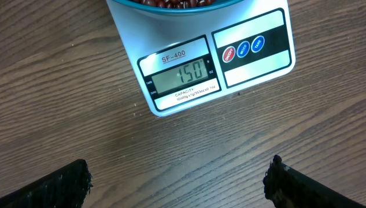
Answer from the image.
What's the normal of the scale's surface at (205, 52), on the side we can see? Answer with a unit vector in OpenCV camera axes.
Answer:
x=0.06, y=0.29, z=-0.96
